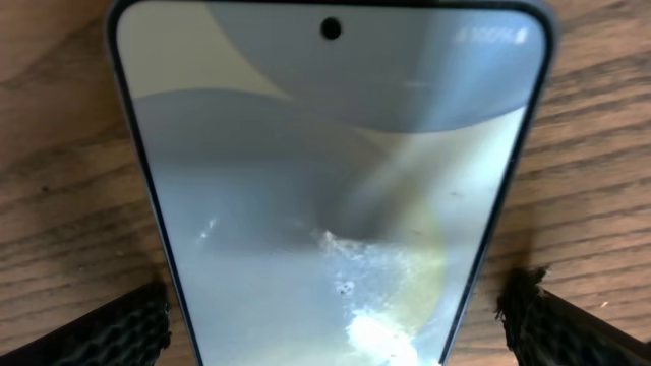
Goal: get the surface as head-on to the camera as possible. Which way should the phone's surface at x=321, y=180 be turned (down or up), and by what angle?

turn it up by 30 degrees

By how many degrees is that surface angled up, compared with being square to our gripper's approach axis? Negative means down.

-4

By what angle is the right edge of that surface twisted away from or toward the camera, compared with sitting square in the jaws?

0 degrees

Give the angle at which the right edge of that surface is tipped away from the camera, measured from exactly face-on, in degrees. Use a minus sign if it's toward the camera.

-1

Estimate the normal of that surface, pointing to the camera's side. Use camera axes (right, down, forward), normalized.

x=-0.01, y=0.50, z=-0.86

